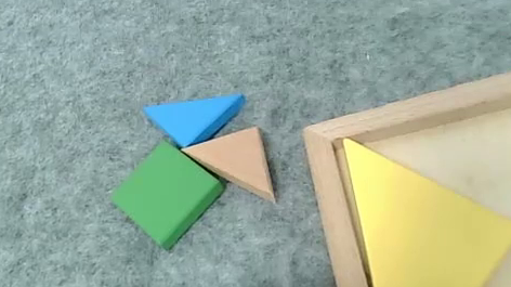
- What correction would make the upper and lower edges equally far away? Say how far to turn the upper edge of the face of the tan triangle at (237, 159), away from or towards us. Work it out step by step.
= Normal (right, down, forward): (-0.20, -0.52, -0.83)
Result: Turn it 30 degrees towards us.
